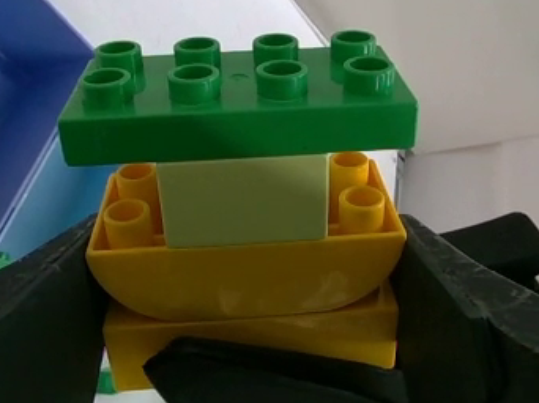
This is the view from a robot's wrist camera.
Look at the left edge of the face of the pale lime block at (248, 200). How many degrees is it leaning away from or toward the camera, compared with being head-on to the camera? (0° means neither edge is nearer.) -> 2 degrees toward.
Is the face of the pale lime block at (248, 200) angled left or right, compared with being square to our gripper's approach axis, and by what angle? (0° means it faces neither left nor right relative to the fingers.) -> 4 degrees right.
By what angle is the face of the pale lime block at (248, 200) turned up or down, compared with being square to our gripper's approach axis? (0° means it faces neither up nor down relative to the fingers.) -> 30 degrees up.
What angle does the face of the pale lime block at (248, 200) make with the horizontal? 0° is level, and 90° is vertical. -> 61 degrees.
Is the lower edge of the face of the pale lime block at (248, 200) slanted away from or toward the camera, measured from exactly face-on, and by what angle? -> 25 degrees away.
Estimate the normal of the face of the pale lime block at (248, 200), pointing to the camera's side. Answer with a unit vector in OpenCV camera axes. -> x=0.06, y=0.42, z=-0.90
